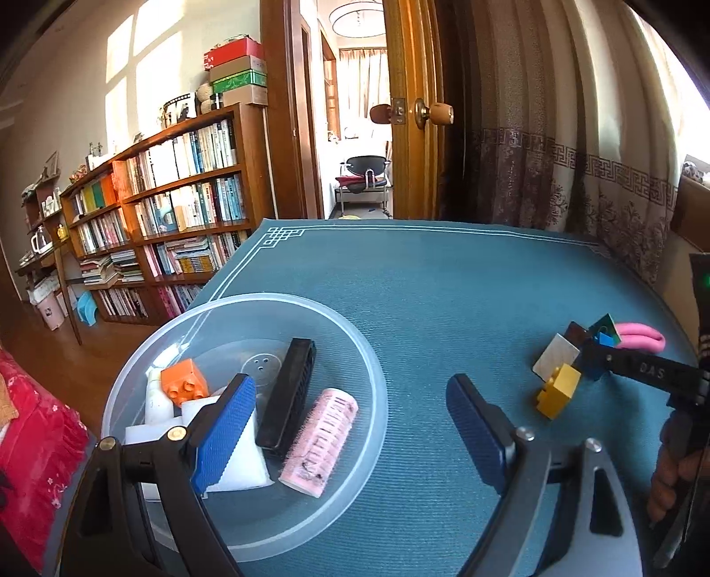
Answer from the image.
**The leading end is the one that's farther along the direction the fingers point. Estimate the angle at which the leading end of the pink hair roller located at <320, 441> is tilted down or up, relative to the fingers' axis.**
23° up

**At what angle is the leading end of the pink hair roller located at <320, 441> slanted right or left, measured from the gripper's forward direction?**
20° right

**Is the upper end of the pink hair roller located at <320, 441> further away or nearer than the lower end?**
further away

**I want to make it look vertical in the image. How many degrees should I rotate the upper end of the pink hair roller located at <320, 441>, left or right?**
turn it 24° left

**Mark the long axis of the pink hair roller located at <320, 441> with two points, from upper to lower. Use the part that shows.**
<342, 390> and <298, 491>

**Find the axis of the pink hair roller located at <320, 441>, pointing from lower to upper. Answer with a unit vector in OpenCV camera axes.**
(0.30, -0.54, 0.79)

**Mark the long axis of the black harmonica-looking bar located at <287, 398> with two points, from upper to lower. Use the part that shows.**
<306, 337> and <270, 458>

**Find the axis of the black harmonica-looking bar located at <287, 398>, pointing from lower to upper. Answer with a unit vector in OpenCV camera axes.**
(0.08, -0.53, 0.84)

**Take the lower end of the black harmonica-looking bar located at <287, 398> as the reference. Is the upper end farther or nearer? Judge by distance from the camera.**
farther

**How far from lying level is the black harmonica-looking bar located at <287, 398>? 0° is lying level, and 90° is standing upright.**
2°

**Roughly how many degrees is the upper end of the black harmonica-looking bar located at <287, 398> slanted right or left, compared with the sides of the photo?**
16° right

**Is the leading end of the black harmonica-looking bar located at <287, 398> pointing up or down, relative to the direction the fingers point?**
up

